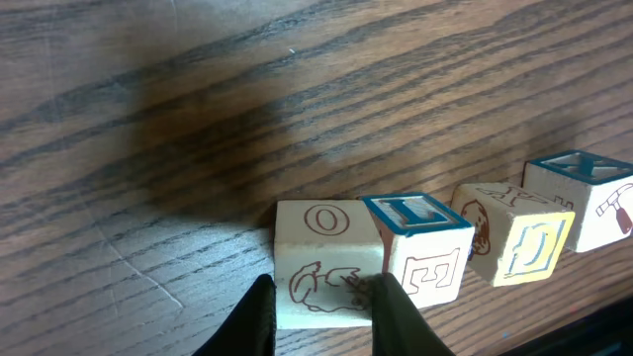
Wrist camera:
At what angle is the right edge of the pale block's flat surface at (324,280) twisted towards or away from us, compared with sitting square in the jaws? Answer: Away by 4 deg
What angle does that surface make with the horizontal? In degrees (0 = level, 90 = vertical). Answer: 15 deg
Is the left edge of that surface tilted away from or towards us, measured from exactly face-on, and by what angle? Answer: Towards by 6 deg
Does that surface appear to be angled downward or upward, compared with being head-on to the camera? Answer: Down
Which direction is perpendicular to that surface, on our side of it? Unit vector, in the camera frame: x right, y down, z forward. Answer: (0.07, 0.24, -0.97)
